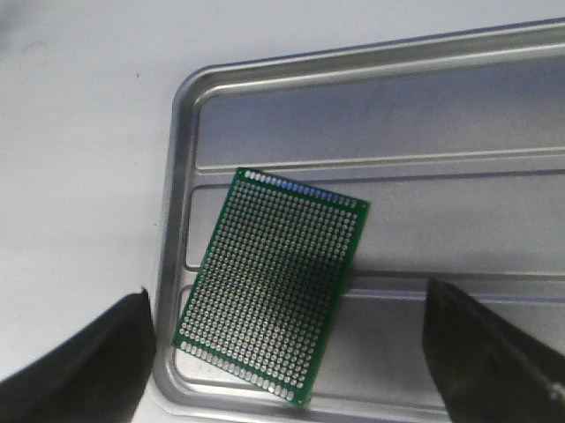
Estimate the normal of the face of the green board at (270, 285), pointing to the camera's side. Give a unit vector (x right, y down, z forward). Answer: (-0.30, -0.22, -0.93)
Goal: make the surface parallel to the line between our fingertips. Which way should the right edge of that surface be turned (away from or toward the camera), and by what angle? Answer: Turn it 16 degrees away from the camera
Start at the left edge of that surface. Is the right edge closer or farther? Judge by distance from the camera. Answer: Closer
